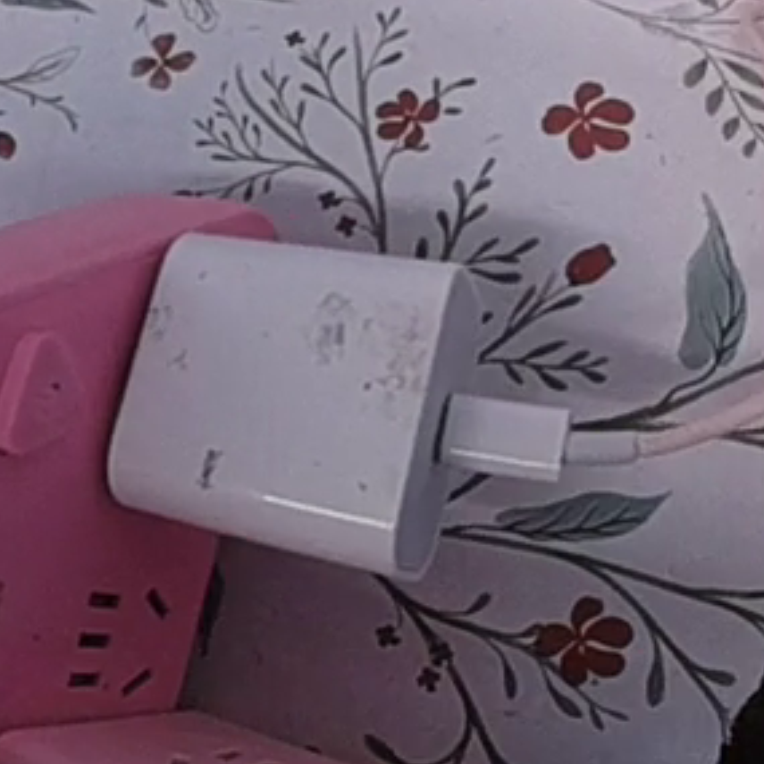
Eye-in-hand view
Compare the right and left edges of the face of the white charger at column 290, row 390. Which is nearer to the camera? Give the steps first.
Normal (right, down, forward): (-0.18, -0.23, -0.96)
Result: right

